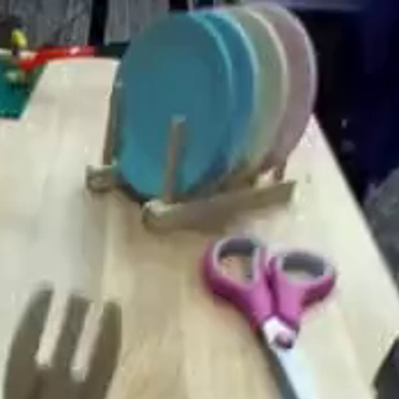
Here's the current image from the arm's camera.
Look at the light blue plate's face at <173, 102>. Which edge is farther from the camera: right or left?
left

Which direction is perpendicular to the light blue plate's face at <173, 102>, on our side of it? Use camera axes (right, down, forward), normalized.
x=-0.65, y=0.04, z=-0.76

